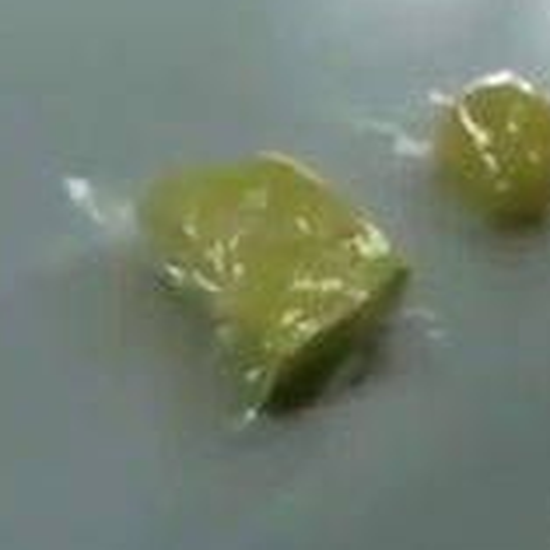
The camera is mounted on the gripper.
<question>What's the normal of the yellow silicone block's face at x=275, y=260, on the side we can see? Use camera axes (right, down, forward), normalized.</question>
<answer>[0.28, -0.61, -0.74]</answer>
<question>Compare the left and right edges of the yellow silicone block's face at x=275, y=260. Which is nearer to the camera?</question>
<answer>Left.</answer>
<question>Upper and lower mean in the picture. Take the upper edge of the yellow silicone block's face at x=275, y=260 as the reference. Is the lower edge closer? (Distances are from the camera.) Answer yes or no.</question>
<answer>Yes.</answer>
